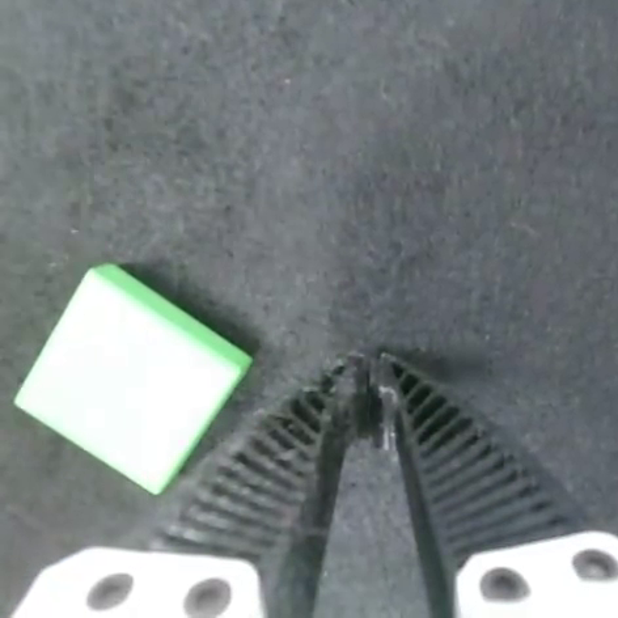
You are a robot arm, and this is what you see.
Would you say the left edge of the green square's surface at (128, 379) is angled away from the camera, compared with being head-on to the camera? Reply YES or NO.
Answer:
YES
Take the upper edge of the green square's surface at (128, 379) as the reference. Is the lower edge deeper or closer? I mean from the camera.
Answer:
deeper
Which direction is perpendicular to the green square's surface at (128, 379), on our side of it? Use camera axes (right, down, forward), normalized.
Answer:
(-0.23, 0.25, -0.94)
